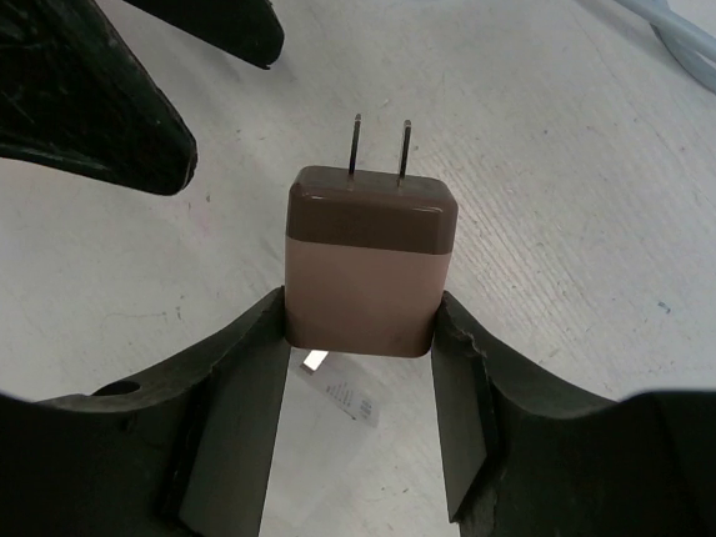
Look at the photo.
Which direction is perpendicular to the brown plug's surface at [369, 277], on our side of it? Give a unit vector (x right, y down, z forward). x=-0.03, y=0.43, z=-0.90
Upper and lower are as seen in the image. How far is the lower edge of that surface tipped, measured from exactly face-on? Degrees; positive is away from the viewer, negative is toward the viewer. 27
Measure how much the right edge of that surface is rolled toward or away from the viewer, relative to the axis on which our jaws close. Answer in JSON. {"direction": "away", "degrees": 1}
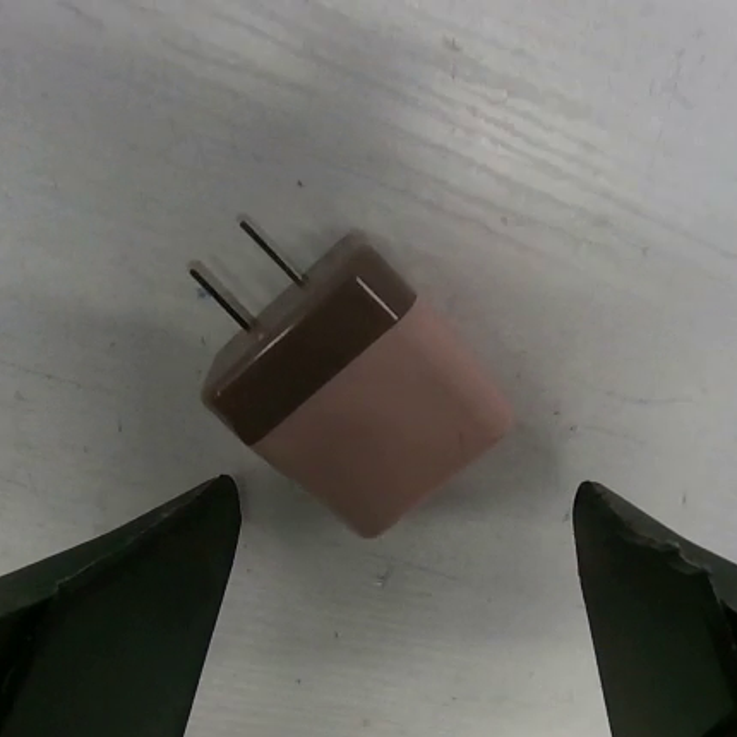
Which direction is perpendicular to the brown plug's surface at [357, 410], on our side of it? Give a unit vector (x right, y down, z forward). x=0.09, y=0.35, z=-0.93
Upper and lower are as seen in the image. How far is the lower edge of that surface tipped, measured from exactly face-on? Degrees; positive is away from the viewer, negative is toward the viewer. 24
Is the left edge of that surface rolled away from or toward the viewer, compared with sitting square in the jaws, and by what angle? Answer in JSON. {"direction": "toward", "degrees": 10}
